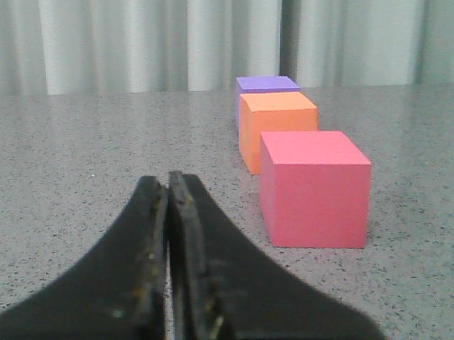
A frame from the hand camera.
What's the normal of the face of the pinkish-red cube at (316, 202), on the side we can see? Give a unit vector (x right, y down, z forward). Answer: (0.04, 0.42, -0.91)
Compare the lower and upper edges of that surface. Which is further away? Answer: Lower
